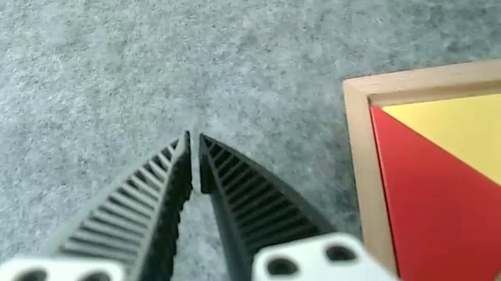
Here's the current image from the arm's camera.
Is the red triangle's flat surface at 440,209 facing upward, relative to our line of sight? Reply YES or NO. YES
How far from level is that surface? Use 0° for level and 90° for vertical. 2 deg
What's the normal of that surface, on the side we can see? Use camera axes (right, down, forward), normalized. (-0.28, -0.34, -0.90)
